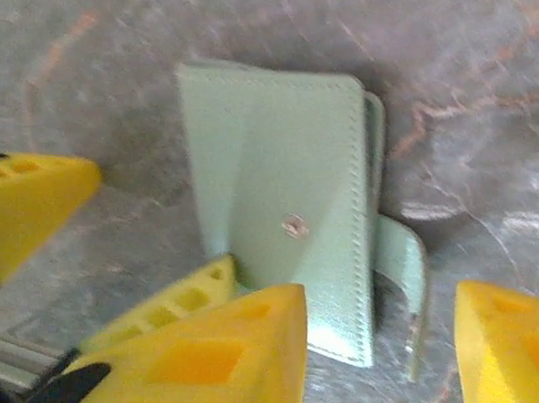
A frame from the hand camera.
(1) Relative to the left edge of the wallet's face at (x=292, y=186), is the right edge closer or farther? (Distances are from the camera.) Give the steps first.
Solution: Normal (right, down, forward): [-0.62, 0.36, -0.69]
Result: Closer
